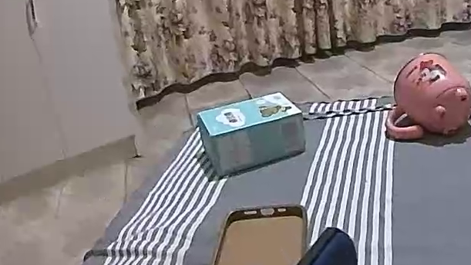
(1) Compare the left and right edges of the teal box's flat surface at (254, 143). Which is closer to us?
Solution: The left edge
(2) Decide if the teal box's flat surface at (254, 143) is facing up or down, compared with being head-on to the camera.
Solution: Down
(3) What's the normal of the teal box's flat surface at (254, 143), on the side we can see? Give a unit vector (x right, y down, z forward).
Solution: (0.26, 0.27, -0.93)
